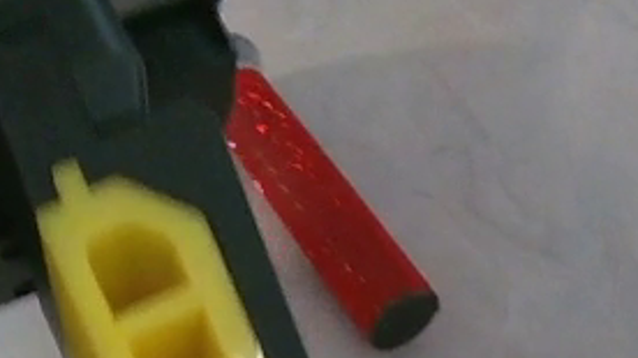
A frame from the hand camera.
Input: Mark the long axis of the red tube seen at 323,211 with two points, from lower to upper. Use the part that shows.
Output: 415,336 and 227,81
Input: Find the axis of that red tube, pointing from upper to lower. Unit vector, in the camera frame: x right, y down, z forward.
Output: x=0.48, y=0.62, z=-0.62
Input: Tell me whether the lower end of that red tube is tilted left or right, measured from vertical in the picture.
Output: right
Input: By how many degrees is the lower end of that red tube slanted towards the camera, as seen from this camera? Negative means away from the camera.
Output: 38
